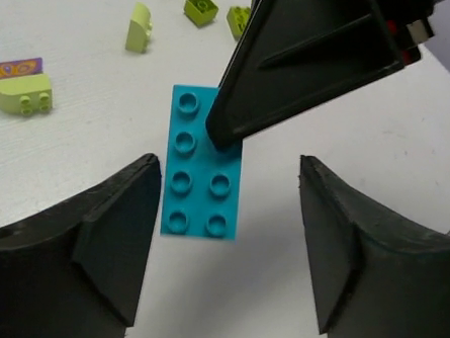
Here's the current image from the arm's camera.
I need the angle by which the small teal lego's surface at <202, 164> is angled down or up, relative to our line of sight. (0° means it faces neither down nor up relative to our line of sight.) 0°
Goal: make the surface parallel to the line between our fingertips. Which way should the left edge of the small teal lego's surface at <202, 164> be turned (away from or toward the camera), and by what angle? Turn it away from the camera by 5°
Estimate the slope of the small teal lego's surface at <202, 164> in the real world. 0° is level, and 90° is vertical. 31°
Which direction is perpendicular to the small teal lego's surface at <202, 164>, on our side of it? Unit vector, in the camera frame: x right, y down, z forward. [0.03, 0.00, -1.00]
